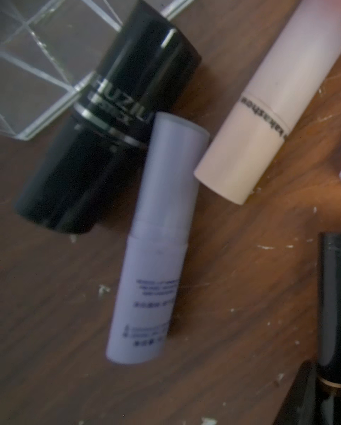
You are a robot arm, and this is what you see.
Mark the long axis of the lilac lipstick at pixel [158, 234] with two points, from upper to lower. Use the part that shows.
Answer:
[184, 118] and [129, 364]
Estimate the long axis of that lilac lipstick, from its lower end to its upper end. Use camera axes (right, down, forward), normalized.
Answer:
x=0.21, y=-0.97, z=-0.14
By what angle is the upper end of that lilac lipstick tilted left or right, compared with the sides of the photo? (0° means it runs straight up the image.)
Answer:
right by 13 degrees
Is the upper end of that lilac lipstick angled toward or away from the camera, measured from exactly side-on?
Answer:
toward
